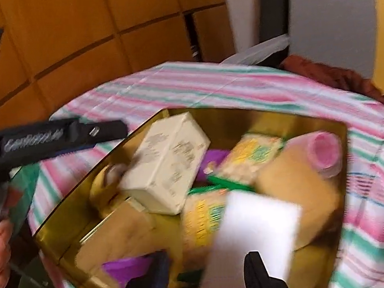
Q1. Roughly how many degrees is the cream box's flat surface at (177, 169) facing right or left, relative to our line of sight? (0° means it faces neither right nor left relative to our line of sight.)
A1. right by 45 degrees

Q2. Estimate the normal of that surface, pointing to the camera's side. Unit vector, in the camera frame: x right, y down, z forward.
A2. [0.75, -0.11, -0.66]

